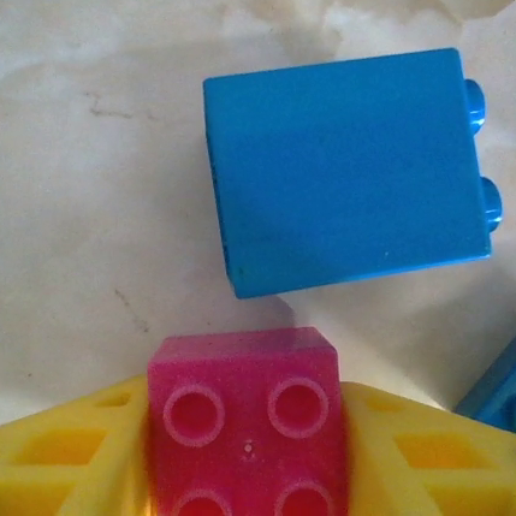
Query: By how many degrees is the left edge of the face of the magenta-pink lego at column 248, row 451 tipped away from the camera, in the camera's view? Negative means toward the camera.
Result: -1
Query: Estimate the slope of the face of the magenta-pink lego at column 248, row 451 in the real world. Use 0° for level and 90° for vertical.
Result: 4 degrees.
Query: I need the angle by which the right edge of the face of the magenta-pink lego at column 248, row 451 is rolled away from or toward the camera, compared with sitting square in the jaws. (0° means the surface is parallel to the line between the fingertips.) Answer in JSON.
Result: {"direction": "away", "degrees": 1}
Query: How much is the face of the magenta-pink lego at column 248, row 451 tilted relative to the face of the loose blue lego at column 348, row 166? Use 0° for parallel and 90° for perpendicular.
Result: 3 degrees.
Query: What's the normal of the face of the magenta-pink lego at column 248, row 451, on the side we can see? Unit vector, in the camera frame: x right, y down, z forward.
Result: (0.03, 0.00, -1.00)
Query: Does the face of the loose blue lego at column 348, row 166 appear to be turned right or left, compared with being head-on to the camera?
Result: Right.
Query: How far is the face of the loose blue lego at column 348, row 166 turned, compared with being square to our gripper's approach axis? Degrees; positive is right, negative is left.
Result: 4
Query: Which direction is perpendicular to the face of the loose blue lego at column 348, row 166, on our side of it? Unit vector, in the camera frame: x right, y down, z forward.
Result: (0.08, 0.03, -1.00)
